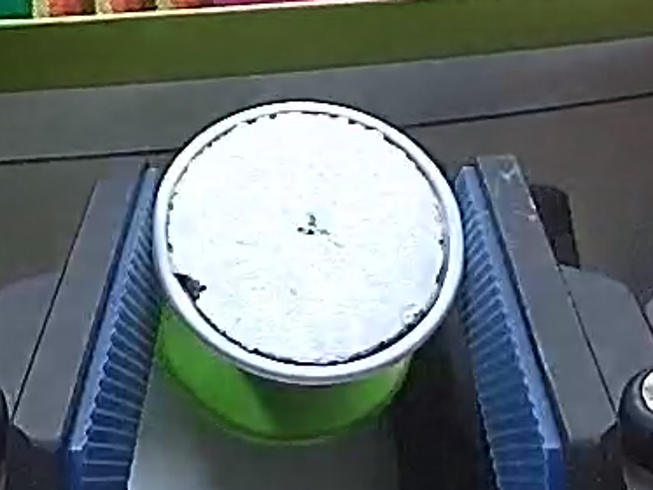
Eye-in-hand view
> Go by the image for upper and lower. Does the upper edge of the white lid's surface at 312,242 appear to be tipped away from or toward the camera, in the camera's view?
away
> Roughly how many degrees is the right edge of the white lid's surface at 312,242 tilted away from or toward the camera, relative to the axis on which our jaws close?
3° away
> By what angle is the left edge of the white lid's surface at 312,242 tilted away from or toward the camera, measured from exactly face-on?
4° toward
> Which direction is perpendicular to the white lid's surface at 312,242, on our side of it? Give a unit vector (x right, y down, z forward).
x=0.07, y=-0.41, z=-0.91
